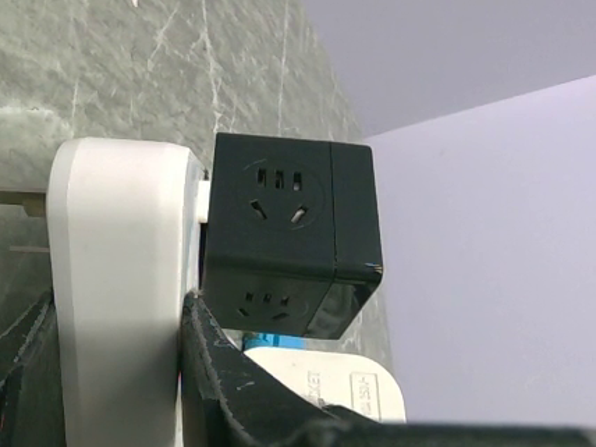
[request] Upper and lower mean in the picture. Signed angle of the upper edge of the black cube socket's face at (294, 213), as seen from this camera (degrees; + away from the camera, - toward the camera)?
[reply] 34
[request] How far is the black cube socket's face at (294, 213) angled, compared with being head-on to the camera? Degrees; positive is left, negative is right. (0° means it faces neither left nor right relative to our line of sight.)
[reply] -16
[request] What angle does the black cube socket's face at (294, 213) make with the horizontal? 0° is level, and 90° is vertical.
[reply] 57°
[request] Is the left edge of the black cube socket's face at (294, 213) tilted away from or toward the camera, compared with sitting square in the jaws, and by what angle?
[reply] 0°
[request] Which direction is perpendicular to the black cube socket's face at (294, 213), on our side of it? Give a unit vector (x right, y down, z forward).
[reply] x=0.23, y=-0.54, z=-0.81
